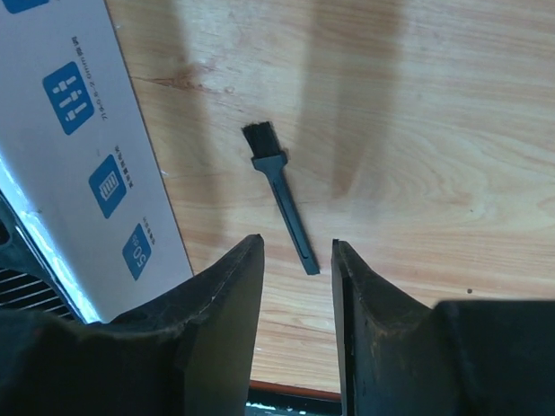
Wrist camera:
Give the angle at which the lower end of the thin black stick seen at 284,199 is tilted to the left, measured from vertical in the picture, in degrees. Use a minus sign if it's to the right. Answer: -21
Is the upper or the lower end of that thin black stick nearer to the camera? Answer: upper
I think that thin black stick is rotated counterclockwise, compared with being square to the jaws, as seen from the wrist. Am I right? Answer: yep
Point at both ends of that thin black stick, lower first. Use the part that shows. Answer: 313,275 and 254,122
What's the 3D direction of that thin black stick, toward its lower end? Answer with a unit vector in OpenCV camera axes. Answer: x=0.31, y=0.77, z=0.55
